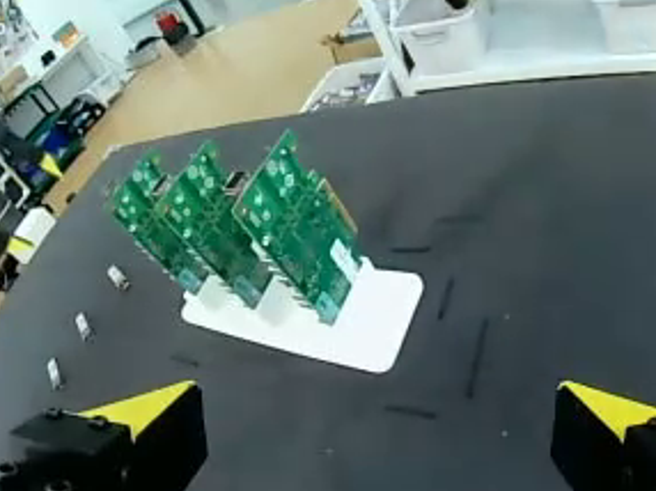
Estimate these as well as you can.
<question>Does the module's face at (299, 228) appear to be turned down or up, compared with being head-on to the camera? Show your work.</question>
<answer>Normal (right, down, forward): x=0.80, y=0.14, z=-0.58
Result: Down.</answer>
